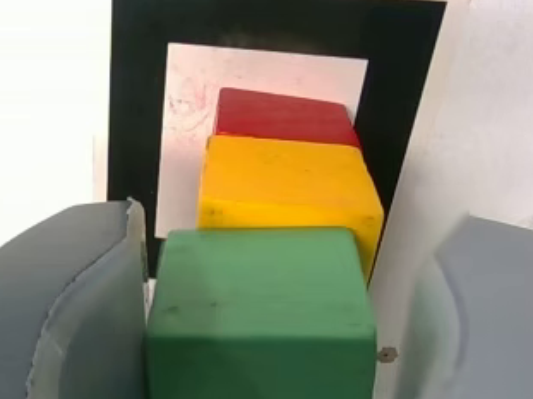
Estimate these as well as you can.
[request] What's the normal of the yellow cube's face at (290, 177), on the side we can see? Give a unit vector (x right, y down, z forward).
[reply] [0.11, -0.91, -0.41]
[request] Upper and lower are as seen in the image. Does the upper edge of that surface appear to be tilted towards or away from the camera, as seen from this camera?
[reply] away
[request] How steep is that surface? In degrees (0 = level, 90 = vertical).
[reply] 89°
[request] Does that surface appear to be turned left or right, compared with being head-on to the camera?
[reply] right
